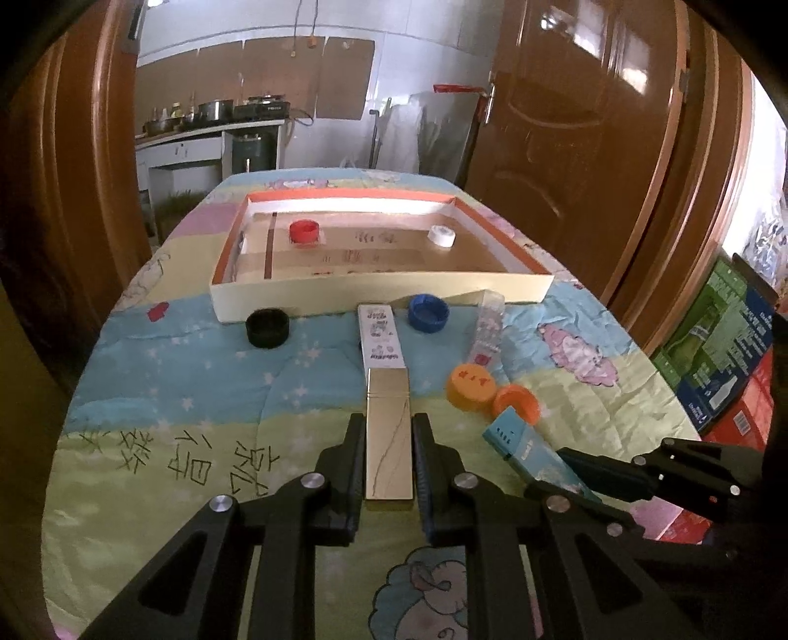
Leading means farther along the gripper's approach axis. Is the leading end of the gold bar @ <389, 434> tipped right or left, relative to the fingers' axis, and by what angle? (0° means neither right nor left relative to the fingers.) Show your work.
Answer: Ends: upper <389, 368>; lower <390, 500>
Axis, lower to upper (right, down, forward): x=-0.02, y=-0.71, z=0.71
Fingers: x=-0.02, y=-0.19, z=0.98
Result: 0°
